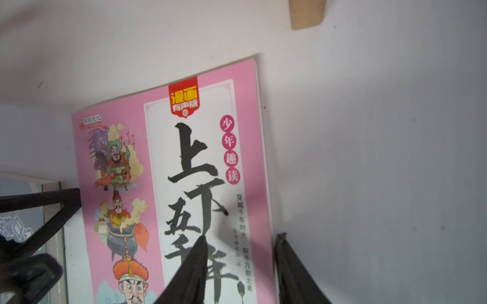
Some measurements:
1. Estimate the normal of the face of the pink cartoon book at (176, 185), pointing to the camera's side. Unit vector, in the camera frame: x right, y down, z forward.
[-0.34, 0.08, -0.94]
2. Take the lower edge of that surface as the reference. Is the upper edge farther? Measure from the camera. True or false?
false
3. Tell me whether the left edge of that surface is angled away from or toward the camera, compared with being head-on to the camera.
away
